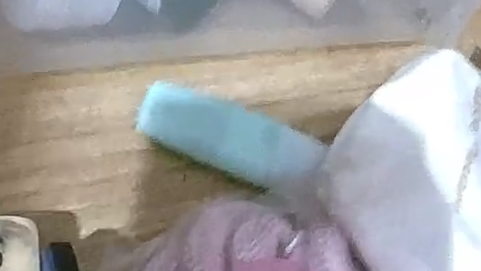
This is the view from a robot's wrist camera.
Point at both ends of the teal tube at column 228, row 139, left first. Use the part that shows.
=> column 139, row 106 and column 316, row 174
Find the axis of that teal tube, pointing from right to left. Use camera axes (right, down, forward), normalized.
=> [-0.93, -0.35, -0.11]
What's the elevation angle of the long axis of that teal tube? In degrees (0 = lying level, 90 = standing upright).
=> 1 degree
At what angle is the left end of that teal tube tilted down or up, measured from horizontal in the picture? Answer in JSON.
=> {"direction": "up", "degrees": 21}
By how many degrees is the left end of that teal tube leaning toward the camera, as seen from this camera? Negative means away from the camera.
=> 6
